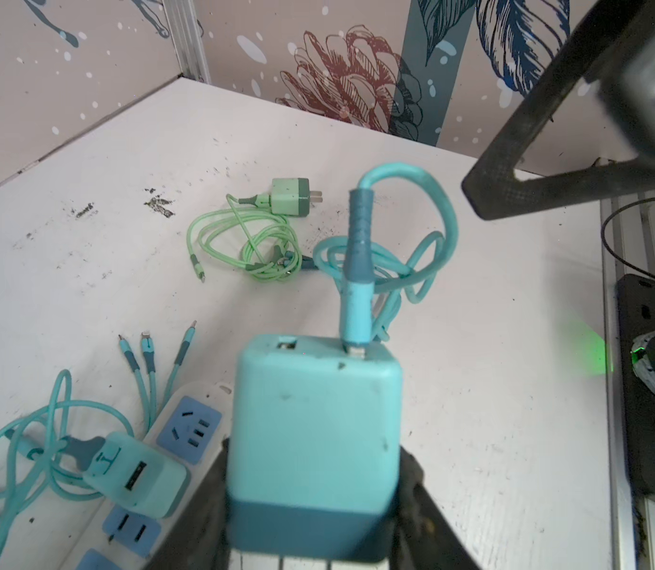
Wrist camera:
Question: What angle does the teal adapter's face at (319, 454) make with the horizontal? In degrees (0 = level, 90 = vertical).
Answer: 39 deg

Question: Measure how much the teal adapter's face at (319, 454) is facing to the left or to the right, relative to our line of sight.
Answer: 0 deg

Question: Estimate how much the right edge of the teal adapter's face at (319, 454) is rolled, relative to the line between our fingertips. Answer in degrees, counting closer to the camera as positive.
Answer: 3

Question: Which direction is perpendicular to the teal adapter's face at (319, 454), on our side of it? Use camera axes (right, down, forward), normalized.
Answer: [0.03, 0.03, -1.00]

